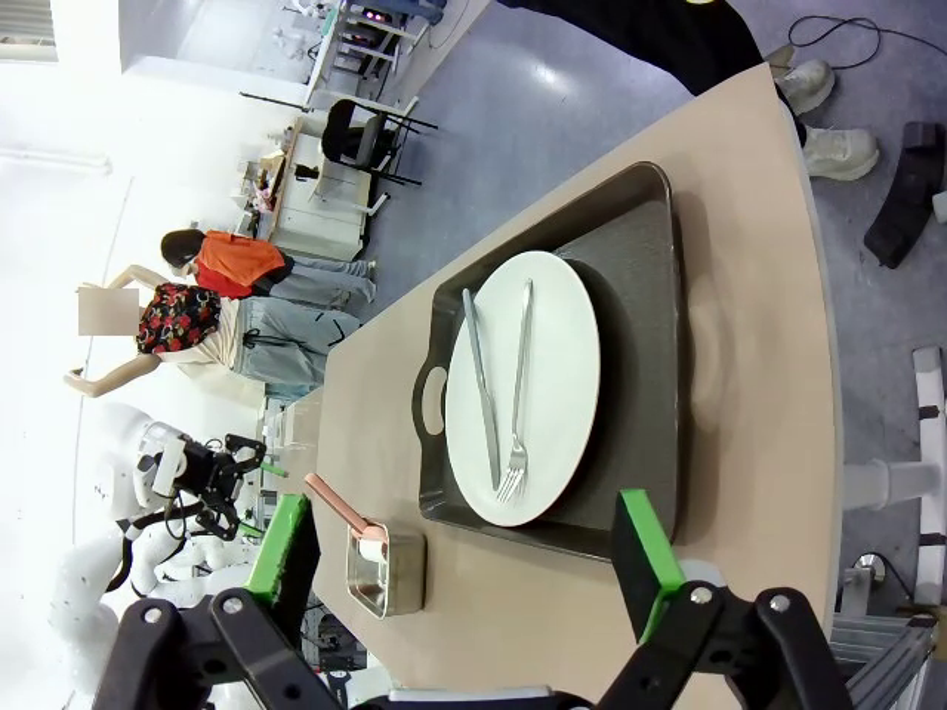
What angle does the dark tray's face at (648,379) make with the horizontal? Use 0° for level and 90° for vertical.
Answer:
6°
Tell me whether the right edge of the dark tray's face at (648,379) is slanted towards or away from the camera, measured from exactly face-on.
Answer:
Towards
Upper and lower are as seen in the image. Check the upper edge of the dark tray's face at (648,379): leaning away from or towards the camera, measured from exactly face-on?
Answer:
Away
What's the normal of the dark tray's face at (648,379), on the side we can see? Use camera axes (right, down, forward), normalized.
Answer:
[-0.82, -0.18, -0.55]
